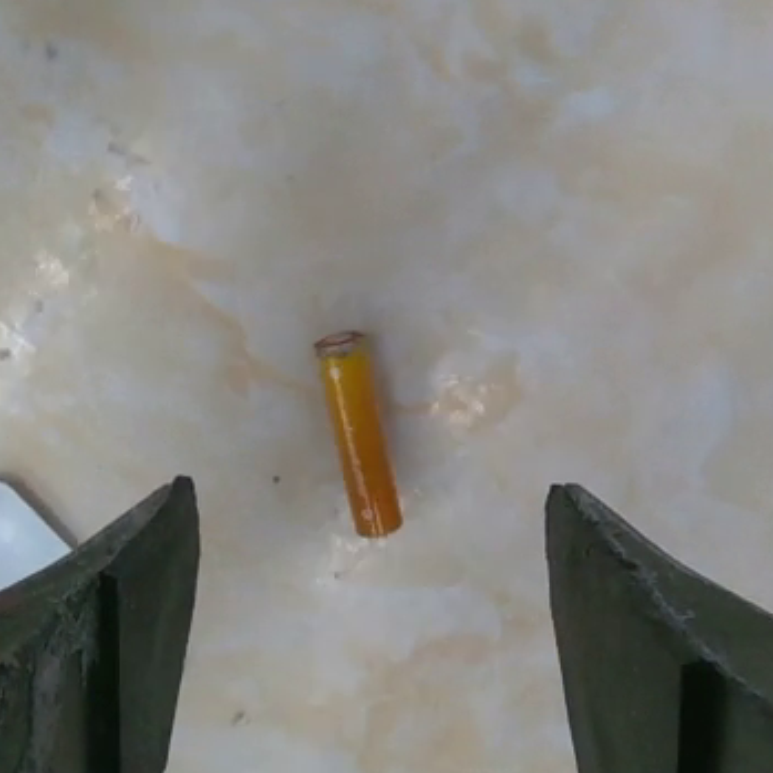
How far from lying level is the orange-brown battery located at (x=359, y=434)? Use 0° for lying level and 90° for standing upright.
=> 2°.
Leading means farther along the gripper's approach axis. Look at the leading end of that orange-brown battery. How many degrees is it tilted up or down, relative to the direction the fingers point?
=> 50° up.
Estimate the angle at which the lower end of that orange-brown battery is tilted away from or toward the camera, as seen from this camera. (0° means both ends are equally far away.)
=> 13° away from the camera.
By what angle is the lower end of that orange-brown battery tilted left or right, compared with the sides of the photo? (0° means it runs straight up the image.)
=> 12° right.
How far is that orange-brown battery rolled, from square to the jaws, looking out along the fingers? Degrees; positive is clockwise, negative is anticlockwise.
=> -15
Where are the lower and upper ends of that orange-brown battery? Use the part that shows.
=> (x=380, y=537) and (x=338, y=333)
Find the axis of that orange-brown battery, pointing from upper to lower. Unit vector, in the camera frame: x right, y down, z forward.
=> [0.19, 0.96, 0.19]
